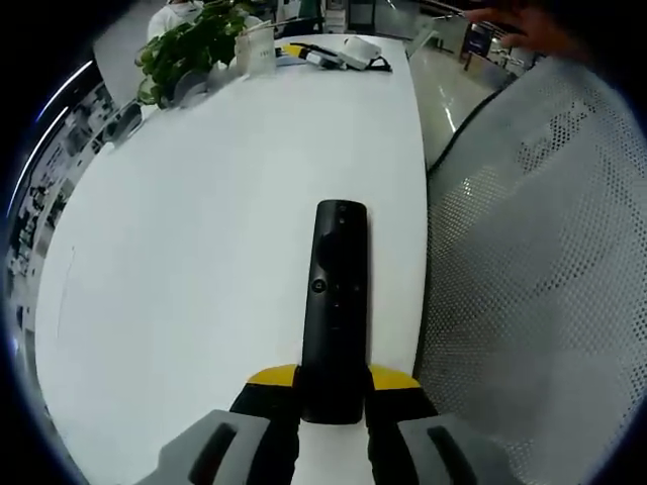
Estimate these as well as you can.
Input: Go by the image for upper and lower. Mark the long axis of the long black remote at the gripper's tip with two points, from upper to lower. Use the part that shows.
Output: column 342, row 200 and column 330, row 424
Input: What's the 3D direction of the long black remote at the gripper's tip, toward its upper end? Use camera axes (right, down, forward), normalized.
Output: [0.08, -0.91, 0.42]
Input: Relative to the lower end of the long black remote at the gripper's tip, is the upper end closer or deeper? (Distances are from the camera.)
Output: deeper
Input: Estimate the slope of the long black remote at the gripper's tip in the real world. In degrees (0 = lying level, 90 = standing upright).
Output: 2 degrees
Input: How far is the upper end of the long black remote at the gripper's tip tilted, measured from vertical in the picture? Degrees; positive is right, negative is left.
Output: 3
